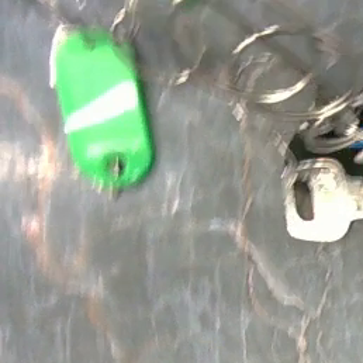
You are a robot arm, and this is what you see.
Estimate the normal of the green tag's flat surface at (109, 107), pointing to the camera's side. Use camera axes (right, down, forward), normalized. (-0.47, -0.23, -0.85)
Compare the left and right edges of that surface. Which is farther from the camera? the left edge
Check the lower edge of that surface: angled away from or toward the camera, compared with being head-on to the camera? toward the camera
